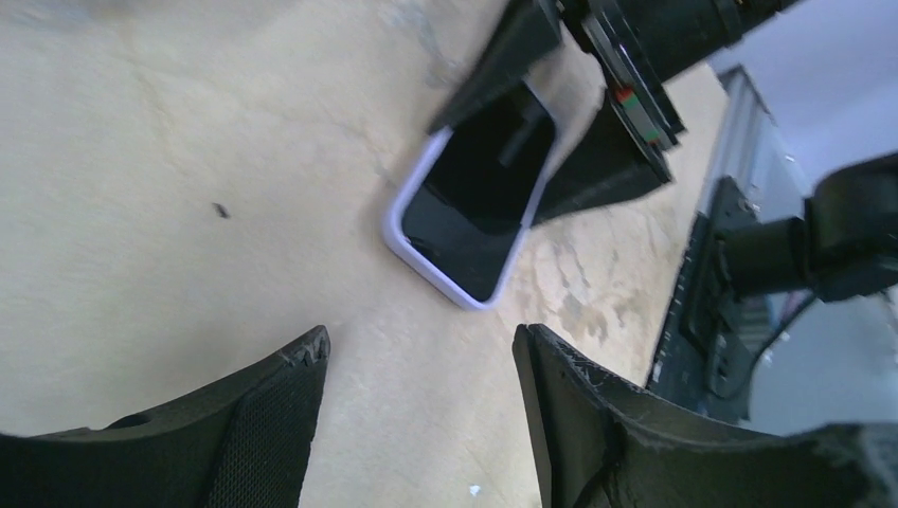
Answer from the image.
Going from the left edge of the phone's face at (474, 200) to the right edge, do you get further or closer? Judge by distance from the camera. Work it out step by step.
Normal (right, down, forward): (0.54, -0.21, -0.82)
Result: Further.
